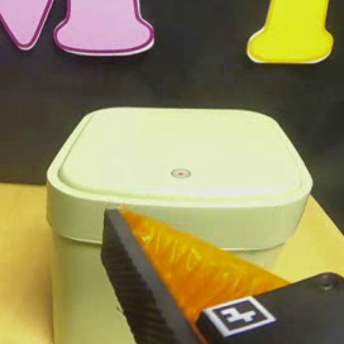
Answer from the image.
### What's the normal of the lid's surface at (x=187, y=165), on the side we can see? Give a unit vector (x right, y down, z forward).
(0.07, -0.86, -0.50)

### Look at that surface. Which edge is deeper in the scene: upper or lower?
The upper edge

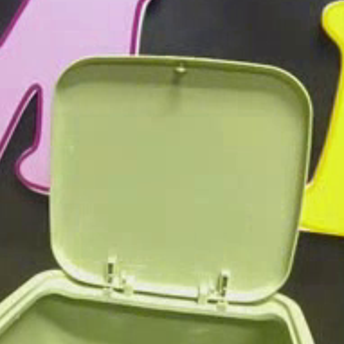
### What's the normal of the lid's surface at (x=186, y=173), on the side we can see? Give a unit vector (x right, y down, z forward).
(-0.14, 0.14, -0.98)

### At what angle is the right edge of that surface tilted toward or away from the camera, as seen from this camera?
7 degrees toward the camera

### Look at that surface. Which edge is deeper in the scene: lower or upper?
The lower edge

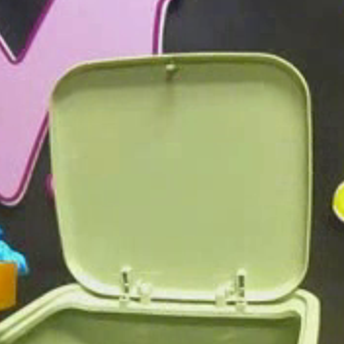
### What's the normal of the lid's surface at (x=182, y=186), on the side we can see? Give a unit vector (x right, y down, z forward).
(-0.30, 0.14, -0.94)

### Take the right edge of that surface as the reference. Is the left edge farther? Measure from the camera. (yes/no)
Yes

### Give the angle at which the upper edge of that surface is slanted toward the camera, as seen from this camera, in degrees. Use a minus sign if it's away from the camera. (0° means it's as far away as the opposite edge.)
10

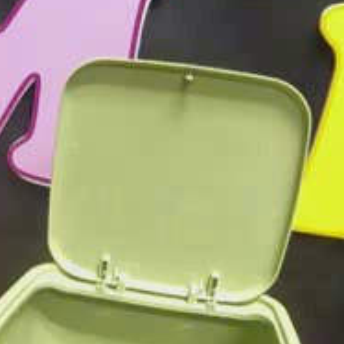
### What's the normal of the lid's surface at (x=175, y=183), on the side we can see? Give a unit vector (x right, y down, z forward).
(-0.08, 0.19, -0.98)

